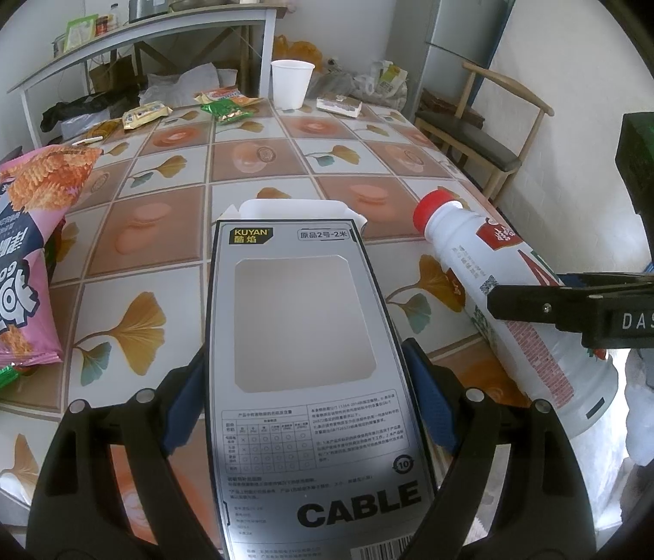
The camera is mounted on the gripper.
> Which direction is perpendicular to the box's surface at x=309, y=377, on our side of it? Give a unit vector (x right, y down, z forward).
[0.10, -0.60, -0.79]
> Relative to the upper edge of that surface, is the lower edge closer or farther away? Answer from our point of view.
Closer.
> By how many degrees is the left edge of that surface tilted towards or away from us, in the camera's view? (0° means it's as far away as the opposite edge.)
3° towards.
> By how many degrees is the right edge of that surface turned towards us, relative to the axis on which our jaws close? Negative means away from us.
-2
